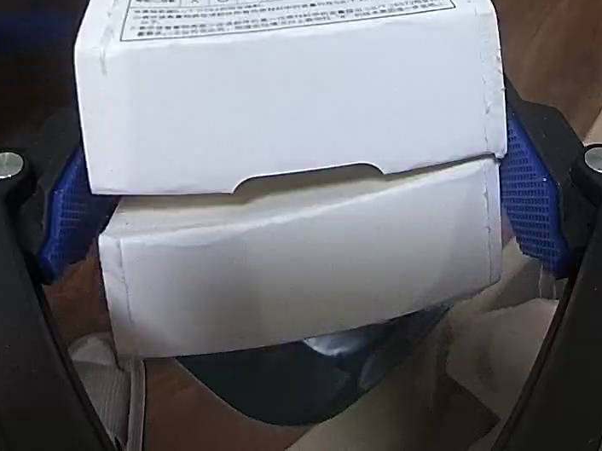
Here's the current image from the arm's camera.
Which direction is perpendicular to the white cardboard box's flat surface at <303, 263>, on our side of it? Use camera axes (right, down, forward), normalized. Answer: x=0.18, y=0.29, z=-0.94
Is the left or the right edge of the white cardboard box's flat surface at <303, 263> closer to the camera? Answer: left
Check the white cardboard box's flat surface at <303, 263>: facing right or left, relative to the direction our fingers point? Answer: right
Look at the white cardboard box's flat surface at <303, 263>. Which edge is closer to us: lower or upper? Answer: upper
